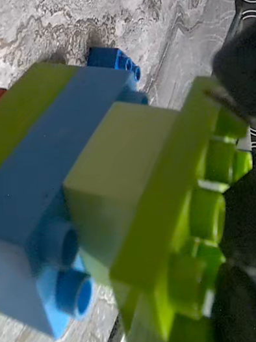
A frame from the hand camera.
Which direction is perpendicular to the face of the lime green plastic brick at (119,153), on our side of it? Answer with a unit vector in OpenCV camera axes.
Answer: x=-0.14, y=-0.70, z=-0.70
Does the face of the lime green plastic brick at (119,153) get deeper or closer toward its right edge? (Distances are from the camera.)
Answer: Closer
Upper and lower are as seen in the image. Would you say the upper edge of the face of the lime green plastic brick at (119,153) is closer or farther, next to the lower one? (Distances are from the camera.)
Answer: Farther
